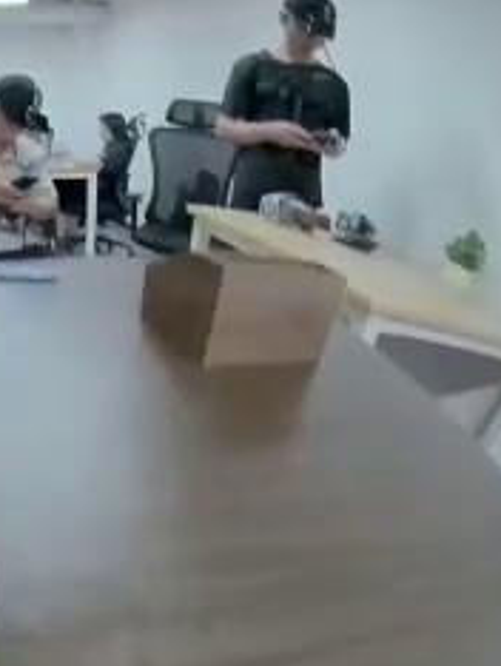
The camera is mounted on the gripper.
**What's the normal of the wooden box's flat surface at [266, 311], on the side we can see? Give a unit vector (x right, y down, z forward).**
x=0.60, y=0.39, z=-0.70

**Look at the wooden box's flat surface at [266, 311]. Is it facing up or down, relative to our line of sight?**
Down.

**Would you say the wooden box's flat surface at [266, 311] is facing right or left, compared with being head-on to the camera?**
Right.

